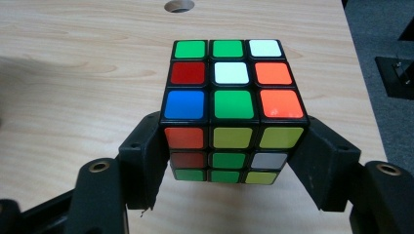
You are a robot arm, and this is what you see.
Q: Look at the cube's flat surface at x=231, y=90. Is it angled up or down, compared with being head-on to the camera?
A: up
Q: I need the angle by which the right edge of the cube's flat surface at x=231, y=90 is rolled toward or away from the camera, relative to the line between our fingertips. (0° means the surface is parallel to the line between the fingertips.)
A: toward the camera by 1°
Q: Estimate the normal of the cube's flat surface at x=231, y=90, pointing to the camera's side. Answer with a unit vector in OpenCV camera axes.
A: x=-0.01, y=-0.52, z=-0.85
